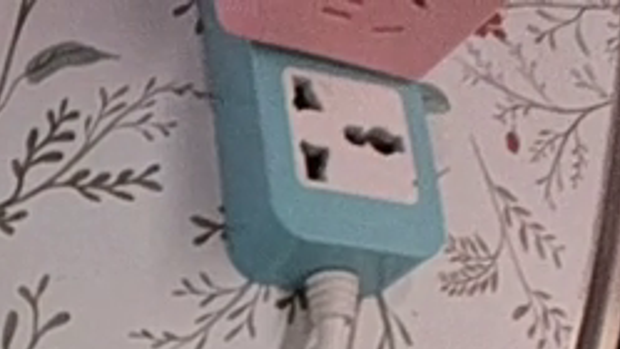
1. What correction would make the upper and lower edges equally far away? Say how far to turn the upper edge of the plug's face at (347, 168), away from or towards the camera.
turn it towards the camera by 29°
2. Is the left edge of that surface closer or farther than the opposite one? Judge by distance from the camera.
closer
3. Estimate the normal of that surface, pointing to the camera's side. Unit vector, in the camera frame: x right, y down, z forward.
[0.40, -0.43, -0.81]
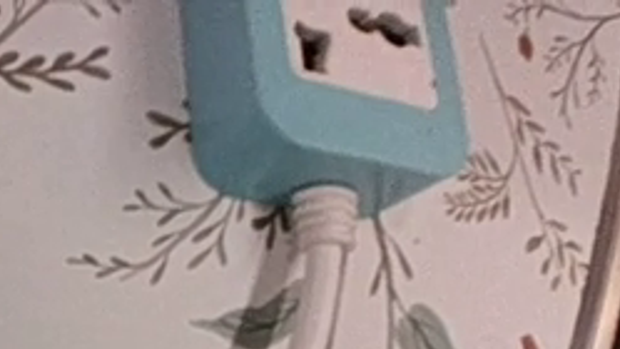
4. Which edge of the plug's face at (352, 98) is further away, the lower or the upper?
the upper edge
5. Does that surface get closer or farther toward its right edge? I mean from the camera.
farther
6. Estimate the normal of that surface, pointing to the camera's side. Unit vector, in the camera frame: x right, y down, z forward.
[0.48, -0.32, -0.82]
